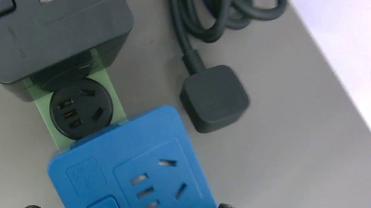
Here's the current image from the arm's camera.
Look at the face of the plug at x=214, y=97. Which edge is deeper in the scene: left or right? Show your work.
Normal (right, down, forward): x=0.18, y=-0.34, z=-0.92
Result: Right

